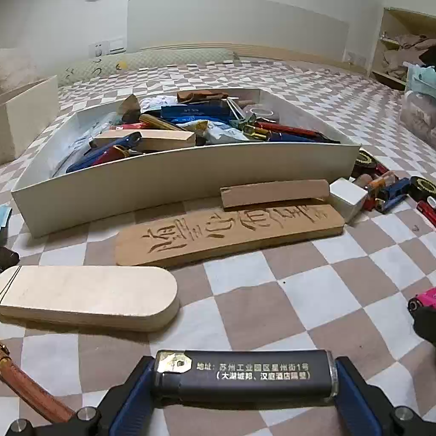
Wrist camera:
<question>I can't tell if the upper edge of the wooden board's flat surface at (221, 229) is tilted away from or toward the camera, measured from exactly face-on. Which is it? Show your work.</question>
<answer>Normal (right, down, forward): [0.01, -0.81, -0.59]
Result: Away.</answer>
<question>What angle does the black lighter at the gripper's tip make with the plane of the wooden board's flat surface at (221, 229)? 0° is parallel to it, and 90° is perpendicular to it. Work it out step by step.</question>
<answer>Ends: right (337, 374); left (153, 375)
Axis, left to right (right, down, forward): [1.00, -0.01, -0.08]
Other normal: [0.01, -0.81, -0.59]
Result: 4 degrees.</answer>
